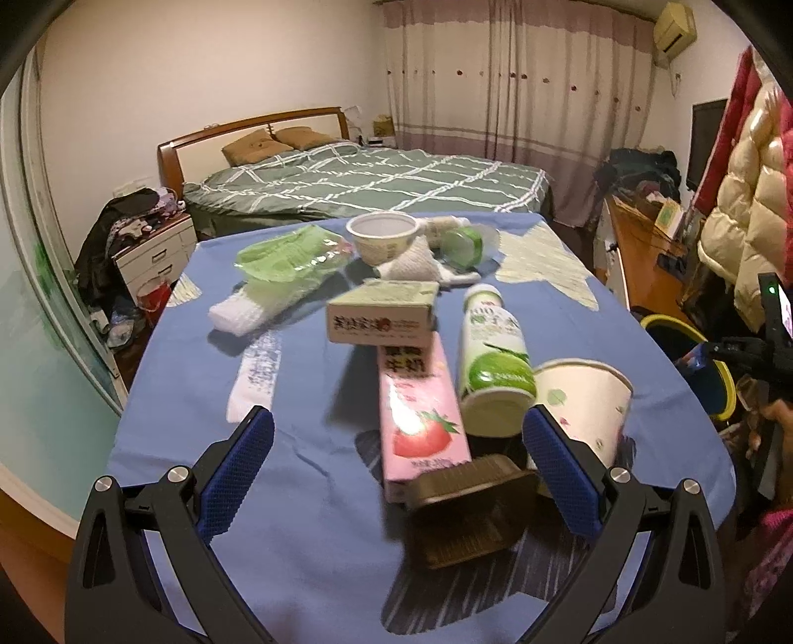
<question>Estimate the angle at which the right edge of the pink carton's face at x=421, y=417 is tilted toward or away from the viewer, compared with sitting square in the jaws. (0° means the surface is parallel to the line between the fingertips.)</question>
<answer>toward the viewer by 1 degree</answer>
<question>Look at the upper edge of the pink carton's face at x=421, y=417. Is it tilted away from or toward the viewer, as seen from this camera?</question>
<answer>away from the viewer</answer>
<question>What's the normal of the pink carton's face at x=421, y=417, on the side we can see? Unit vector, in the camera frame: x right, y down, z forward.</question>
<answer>x=0.00, y=-0.79, z=-0.61</answer>
